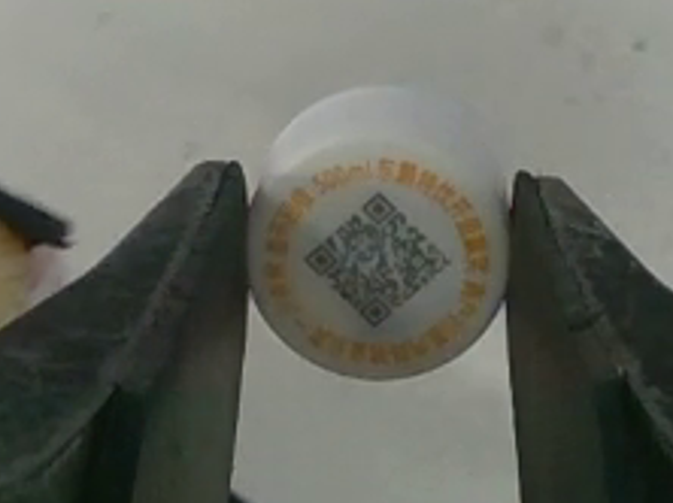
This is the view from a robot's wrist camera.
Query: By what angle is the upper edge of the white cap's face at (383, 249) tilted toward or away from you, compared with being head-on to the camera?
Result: 21° toward
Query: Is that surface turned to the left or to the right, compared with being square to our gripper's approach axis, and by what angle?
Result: 3° left
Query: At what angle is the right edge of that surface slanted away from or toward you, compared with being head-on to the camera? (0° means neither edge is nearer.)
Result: 3° toward
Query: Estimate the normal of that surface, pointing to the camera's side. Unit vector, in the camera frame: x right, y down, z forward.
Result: x=-0.08, y=0.36, z=-0.93
